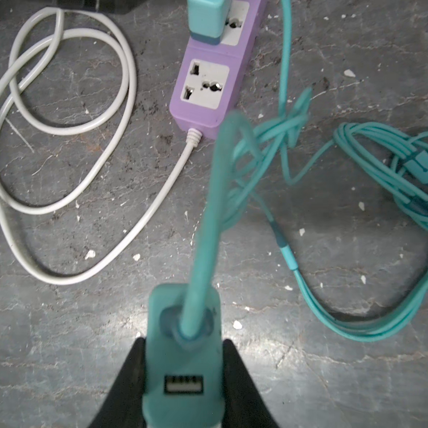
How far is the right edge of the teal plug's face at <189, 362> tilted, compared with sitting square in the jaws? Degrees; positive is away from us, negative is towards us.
3
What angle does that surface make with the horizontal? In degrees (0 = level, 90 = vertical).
24°
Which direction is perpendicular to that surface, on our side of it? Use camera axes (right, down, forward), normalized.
(0.16, -0.32, -0.93)
